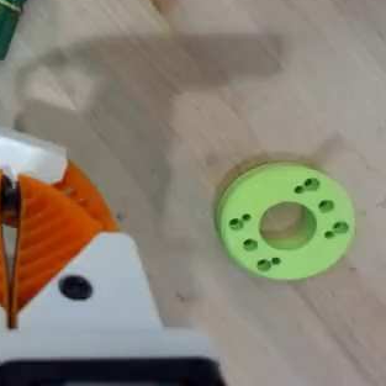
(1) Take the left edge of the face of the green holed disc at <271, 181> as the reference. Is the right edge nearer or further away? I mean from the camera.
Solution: Further away
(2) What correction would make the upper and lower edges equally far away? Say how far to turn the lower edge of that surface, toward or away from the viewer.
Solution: Turn it 14° toward the viewer
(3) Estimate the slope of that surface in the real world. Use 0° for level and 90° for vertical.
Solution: 1°
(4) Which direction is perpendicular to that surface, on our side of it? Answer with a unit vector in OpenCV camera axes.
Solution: [0.17, 0.26, -0.95]
